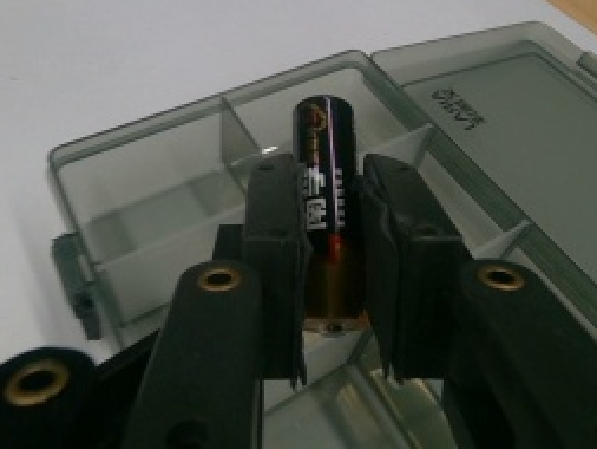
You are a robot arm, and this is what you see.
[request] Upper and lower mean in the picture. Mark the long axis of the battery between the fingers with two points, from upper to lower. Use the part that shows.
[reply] (323, 95) and (339, 332)
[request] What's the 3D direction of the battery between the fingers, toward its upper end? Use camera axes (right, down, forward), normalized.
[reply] x=-0.03, y=-0.91, z=0.41
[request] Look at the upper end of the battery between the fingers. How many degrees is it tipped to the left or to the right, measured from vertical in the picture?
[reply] 4 degrees to the left
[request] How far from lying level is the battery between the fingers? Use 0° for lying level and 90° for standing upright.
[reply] 7 degrees
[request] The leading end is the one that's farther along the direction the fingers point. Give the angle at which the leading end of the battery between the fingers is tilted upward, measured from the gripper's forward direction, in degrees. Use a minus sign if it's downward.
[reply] 42
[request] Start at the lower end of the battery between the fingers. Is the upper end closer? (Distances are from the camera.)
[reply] no
